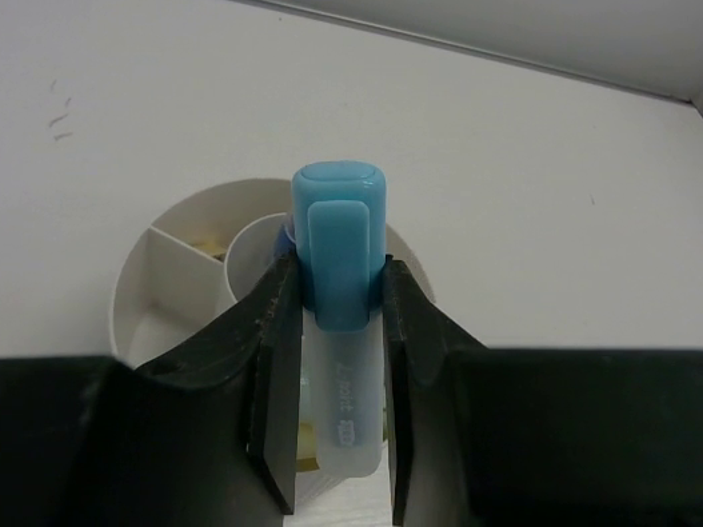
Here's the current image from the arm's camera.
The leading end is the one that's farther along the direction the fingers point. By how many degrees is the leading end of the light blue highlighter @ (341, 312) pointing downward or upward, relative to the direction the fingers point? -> upward by 70 deg
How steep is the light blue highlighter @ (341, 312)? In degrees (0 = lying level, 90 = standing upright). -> 64 deg
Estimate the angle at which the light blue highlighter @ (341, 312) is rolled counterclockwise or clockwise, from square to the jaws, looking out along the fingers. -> 0 deg
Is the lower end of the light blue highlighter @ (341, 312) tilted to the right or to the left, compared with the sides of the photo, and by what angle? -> to the right by 3 deg
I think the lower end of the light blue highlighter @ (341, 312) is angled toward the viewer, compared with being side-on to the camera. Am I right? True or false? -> false
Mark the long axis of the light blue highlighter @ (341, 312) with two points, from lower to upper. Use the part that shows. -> (350, 477) and (333, 162)
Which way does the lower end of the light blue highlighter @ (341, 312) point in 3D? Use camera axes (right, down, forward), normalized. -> (0.03, 0.81, 0.59)
